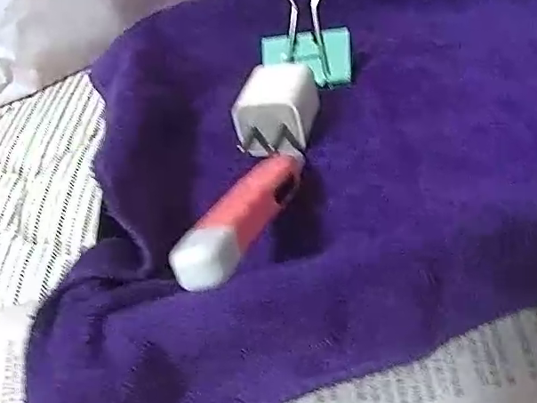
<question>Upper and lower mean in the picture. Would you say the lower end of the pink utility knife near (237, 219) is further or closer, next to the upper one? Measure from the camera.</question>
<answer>Closer.</answer>
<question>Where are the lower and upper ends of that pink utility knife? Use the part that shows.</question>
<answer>(181, 287) and (297, 154)</answer>
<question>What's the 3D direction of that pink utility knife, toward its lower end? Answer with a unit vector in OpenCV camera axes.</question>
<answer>[-0.35, 0.40, -0.85]</answer>
